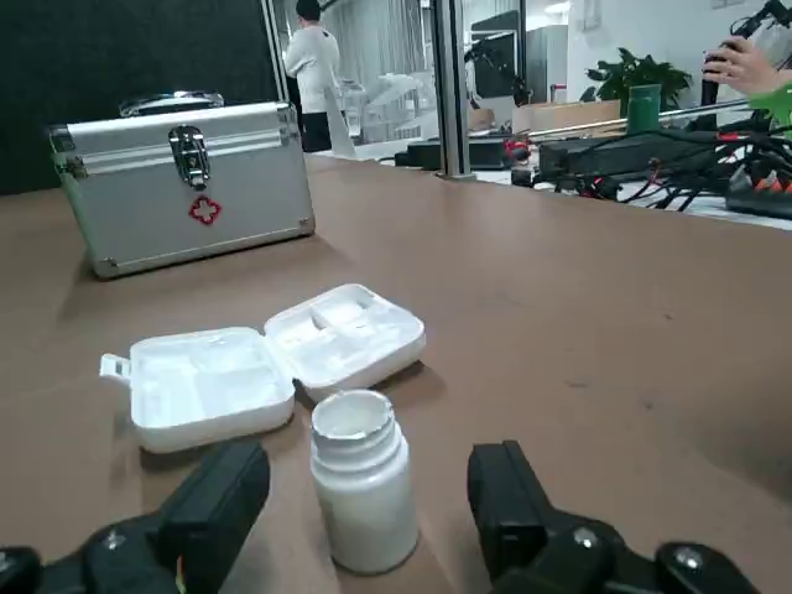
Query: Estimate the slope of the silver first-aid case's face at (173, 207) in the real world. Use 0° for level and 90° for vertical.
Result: 90°
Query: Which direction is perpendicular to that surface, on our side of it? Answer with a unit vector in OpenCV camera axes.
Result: (0.44, 0.30, -0.85)
